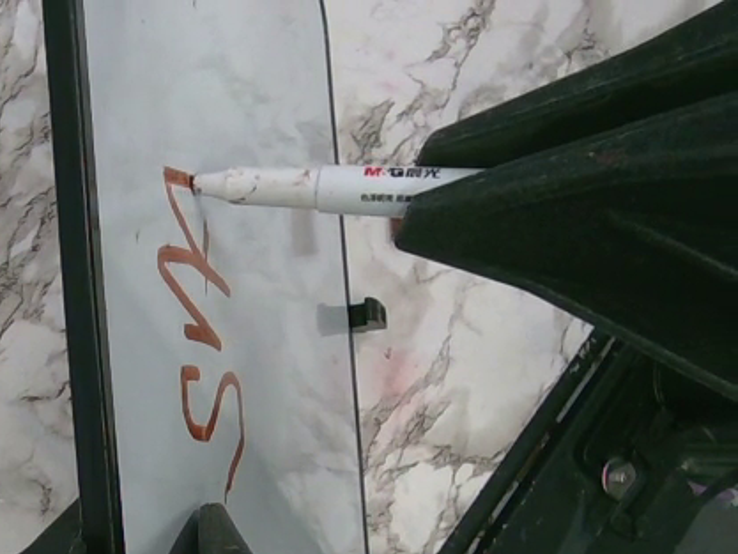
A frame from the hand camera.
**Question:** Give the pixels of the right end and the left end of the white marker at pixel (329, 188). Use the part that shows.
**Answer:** (476, 187) and (192, 190)

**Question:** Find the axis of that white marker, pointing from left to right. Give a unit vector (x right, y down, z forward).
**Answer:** [0.96, 0.07, -0.25]

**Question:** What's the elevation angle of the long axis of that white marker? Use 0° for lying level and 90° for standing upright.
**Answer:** 47°

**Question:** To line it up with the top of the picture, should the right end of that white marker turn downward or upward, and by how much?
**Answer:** turn it downward by 1°

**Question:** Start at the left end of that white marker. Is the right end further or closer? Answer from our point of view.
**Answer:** closer

